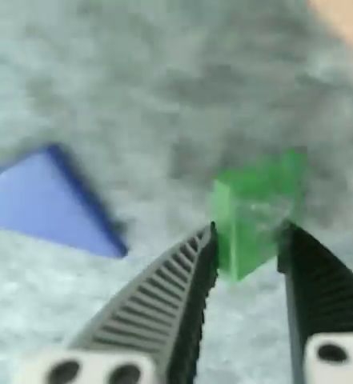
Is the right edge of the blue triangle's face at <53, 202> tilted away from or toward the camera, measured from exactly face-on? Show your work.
Normal (right, down, forward): x=-0.16, y=0.45, z=-0.88
Result: Toward
